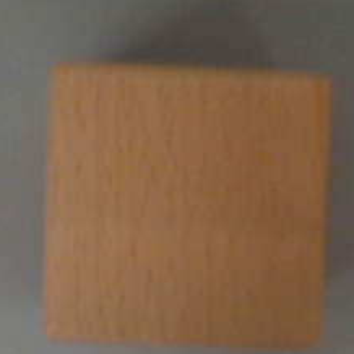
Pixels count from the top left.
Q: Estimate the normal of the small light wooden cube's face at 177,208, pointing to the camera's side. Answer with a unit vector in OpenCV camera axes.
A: (0.01, 0.02, -1.00)
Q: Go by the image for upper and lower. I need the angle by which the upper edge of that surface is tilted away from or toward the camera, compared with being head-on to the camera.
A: 3 degrees toward the camera
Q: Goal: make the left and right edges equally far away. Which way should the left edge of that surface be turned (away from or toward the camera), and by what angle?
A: Turn it 1 degree away from the camera
